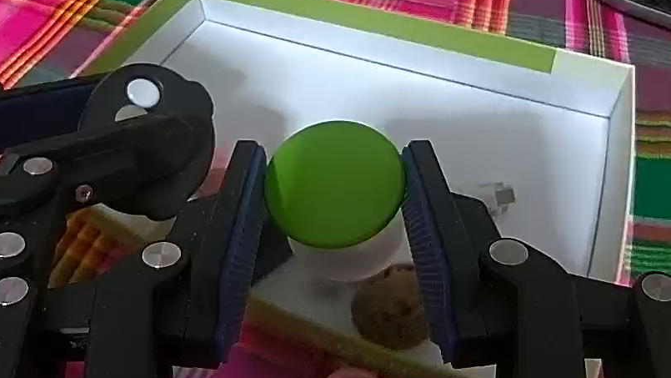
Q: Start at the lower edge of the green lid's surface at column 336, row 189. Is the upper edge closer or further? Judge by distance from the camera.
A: further
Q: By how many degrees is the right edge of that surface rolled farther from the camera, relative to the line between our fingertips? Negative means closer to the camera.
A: -9
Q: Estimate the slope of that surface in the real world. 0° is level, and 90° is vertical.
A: 13 deg
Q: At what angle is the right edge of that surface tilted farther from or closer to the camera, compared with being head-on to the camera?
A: closer to the camera by 9 deg
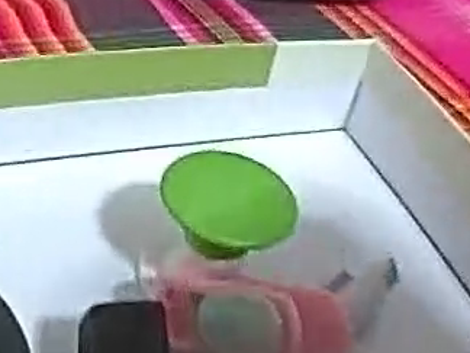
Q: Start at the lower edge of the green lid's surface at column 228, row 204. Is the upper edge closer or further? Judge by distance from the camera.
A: further
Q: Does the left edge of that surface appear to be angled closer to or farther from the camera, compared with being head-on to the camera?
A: closer to the camera
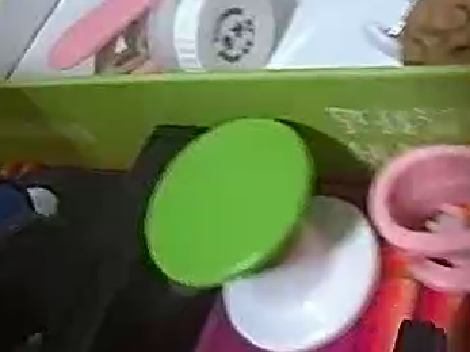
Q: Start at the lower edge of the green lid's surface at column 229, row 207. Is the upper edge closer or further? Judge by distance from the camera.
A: further
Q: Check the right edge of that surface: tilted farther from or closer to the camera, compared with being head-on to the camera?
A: closer to the camera
